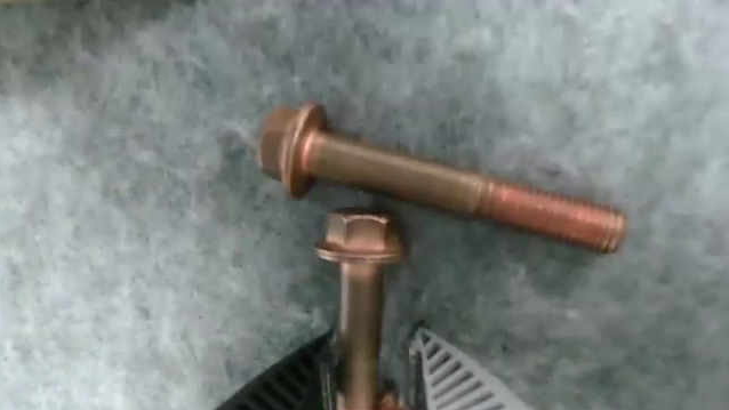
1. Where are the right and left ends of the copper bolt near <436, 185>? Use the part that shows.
<623, 236> and <261, 136>
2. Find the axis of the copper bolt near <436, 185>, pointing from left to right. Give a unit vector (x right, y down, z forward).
(0.94, 0.27, -0.21)
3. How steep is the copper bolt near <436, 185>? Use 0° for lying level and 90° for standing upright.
3 degrees.
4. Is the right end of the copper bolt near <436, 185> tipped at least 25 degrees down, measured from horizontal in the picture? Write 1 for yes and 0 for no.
0
